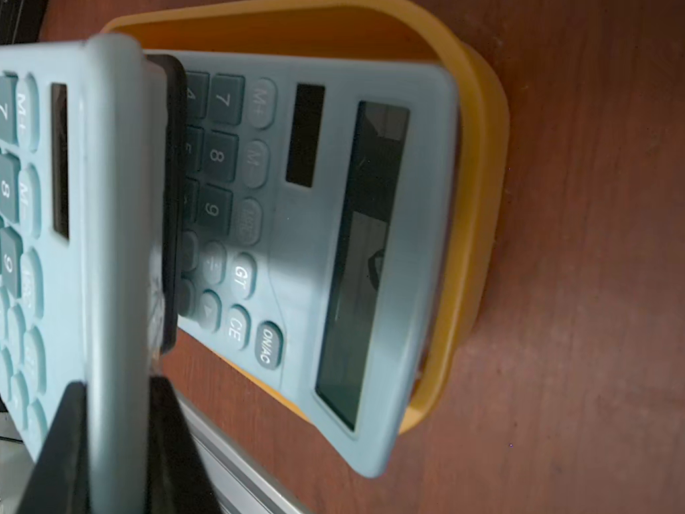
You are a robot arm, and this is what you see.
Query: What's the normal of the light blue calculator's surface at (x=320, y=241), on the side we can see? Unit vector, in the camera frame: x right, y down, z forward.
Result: x=-0.34, y=0.22, z=-0.91
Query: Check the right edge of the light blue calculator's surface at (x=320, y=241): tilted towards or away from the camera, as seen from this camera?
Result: towards the camera
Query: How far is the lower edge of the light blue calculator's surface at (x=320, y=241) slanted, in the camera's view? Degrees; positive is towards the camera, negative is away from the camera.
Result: -12
